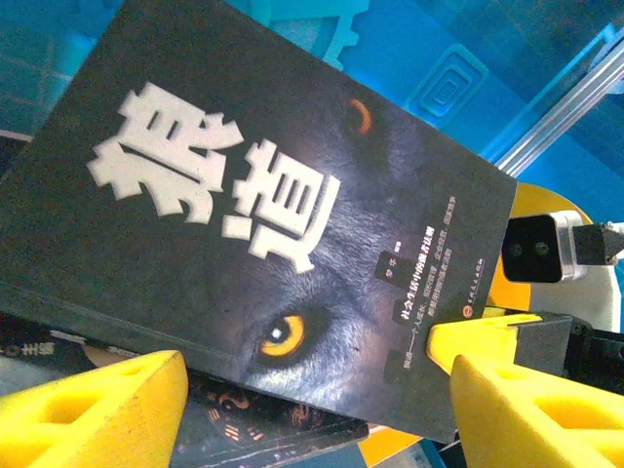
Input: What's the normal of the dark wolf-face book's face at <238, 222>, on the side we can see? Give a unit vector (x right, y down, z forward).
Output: x=0.46, y=-0.11, z=-0.88
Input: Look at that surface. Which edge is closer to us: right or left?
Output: Left.
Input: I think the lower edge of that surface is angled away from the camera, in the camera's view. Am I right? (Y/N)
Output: N
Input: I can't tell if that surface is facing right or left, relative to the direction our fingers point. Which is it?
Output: Right.
